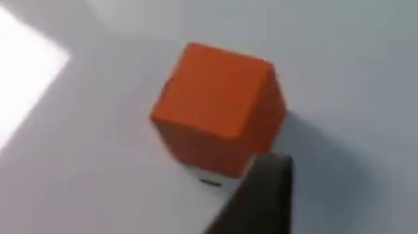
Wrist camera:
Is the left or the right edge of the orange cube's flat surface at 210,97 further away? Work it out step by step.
Normal (right, down, forward): x=-0.23, y=-0.49, z=-0.84
Result: The left edge
